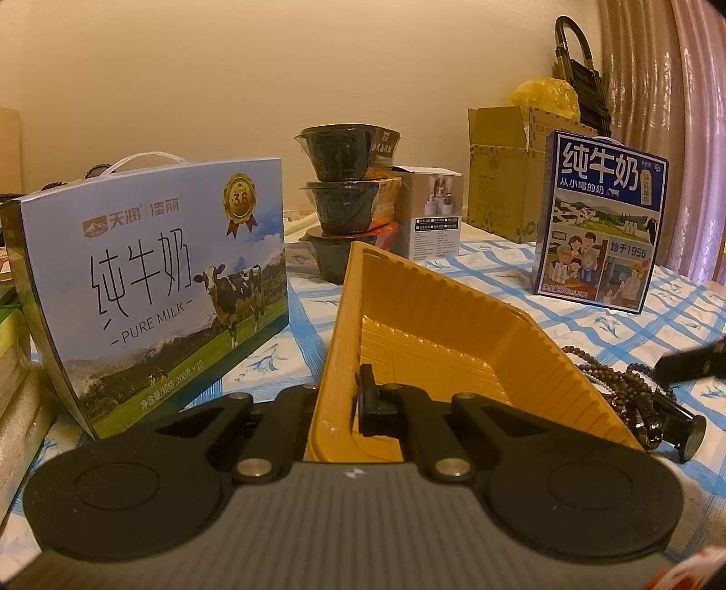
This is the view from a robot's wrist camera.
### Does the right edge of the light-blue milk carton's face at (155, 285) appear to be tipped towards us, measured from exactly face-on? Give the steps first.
Normal (right, down, forward): x=0.93, y=0.17, z=-0.34
Result: No.

